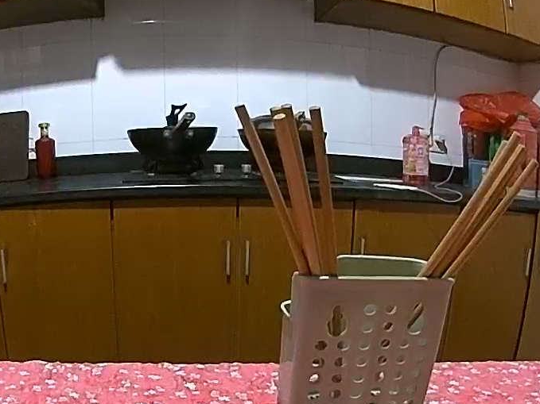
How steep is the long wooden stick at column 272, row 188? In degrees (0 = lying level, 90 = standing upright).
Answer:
65 degrees
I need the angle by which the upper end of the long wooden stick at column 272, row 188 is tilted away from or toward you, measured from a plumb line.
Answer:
Toward me by 13 degrees
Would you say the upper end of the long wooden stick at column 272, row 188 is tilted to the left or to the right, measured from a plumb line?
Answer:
To the left
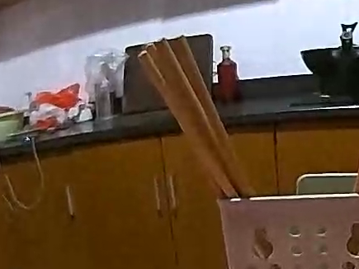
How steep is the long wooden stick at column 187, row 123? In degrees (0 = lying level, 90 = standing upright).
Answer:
63 degrees
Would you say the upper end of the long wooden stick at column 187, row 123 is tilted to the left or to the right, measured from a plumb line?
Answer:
To the left
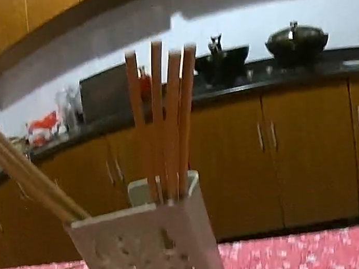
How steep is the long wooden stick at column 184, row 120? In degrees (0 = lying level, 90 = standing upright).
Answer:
61 degrees
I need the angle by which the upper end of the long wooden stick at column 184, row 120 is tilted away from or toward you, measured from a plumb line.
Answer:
Toward me by 26 degrees
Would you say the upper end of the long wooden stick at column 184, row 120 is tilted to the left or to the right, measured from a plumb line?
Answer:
To the right
